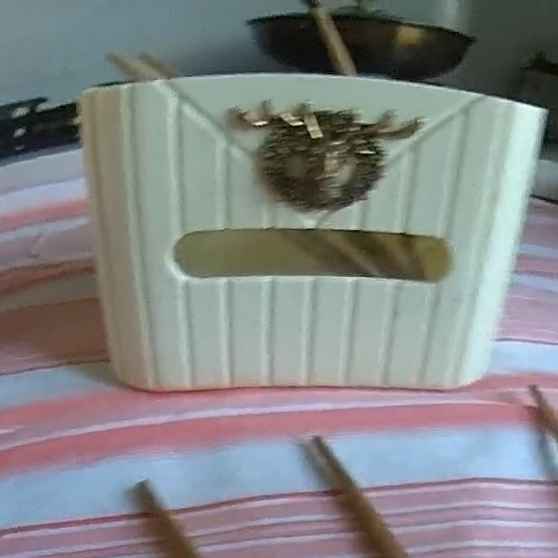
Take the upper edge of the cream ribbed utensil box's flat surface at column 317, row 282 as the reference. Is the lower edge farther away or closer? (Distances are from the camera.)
farther away
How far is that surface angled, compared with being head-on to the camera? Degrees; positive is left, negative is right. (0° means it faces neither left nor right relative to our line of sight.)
-5
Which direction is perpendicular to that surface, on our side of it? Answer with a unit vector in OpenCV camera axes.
x=0.03, y=0.35, z=-0.93
